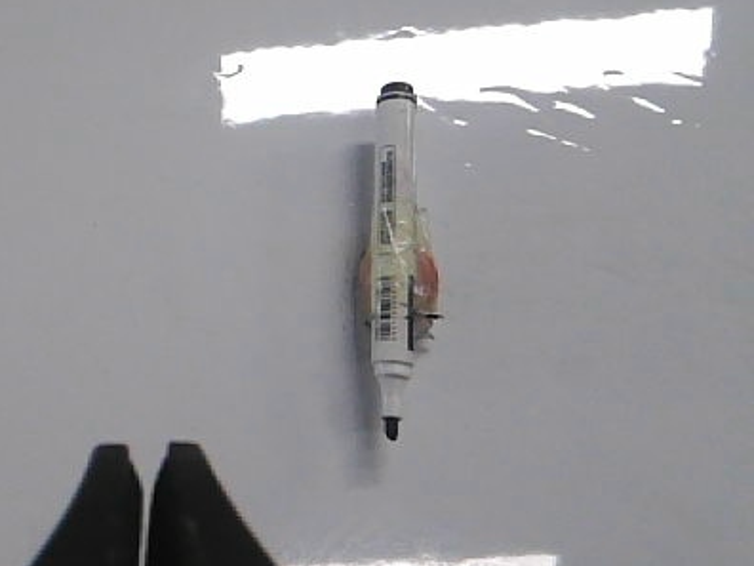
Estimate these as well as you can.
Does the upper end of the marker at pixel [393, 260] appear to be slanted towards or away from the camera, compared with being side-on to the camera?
away
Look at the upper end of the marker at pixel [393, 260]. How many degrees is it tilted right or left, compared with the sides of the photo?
0°
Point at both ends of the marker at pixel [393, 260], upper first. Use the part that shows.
[394, 82] and [394, 439]
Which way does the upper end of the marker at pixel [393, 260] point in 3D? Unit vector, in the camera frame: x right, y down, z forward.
x=0.01, y=-0.95, z=0.30
